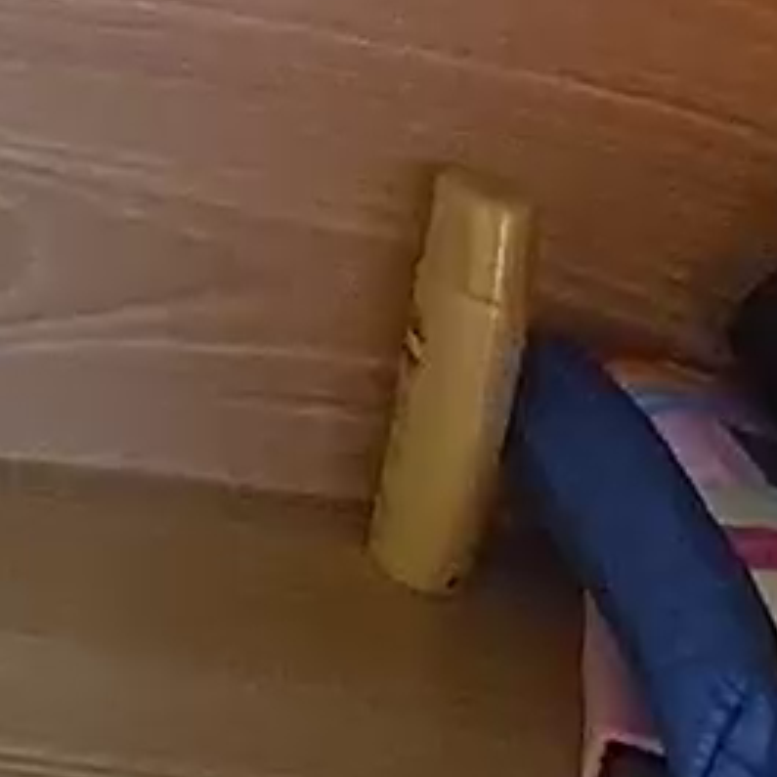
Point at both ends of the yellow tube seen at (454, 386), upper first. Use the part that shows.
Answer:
(487, 177) and (415, 595)
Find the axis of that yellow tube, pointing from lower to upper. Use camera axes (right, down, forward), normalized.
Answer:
(0.18, -0.94, -0.30)
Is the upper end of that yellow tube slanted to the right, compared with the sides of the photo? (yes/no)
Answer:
Yes
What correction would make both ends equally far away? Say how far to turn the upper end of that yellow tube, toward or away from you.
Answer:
Turn it 17° away from me
